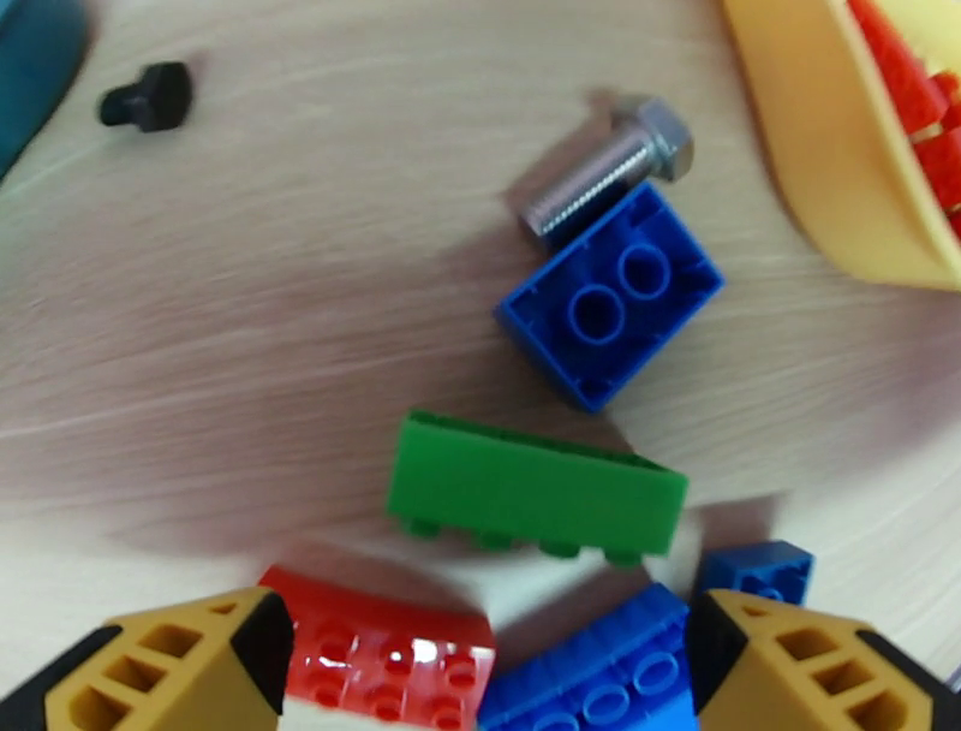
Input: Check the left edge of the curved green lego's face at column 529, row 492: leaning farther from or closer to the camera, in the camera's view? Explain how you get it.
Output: Normal (right, down, forward): x=0.08, y=0.04, z=-1.00
Result: Closer
